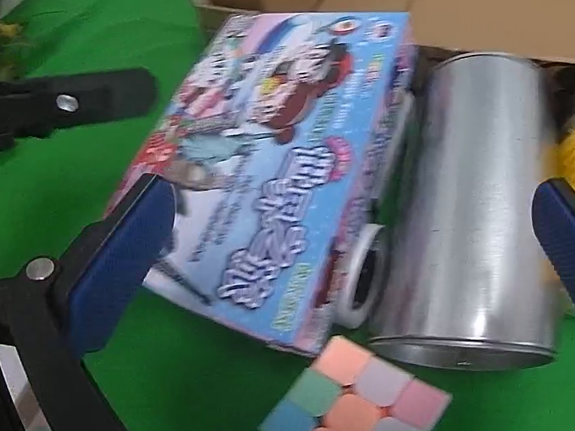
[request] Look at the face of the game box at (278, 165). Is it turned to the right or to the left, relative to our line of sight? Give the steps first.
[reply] Normal (right, down, forward): [-0.39, -0.41, -0.82]
Result: Left
